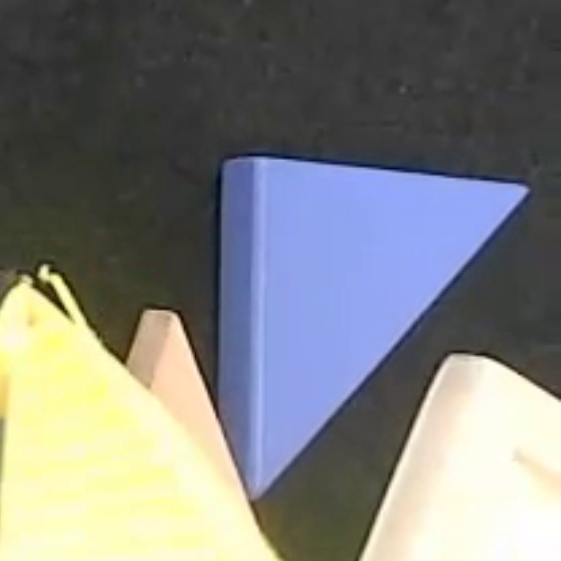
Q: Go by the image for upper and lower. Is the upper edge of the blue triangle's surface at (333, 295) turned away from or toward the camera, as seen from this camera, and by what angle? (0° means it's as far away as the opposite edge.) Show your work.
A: Normal (right, down, forward): [0.61, 0.02, -0.79]
Result: 2 deg toward the camera
